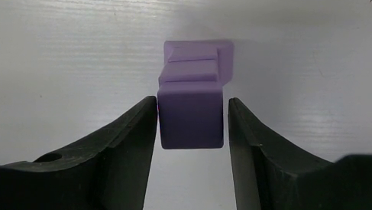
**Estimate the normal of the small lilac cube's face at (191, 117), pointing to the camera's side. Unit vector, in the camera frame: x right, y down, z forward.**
[-0.09, 0.37, -0.92]

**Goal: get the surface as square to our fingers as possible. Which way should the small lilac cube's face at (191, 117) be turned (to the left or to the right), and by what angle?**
Turn it 2° right.

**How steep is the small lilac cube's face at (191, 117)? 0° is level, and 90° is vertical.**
1°.

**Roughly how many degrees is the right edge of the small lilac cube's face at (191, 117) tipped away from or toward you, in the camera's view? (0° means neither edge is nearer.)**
5° toward.

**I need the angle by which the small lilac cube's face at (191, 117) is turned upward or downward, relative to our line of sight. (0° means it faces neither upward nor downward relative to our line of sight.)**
24° down.

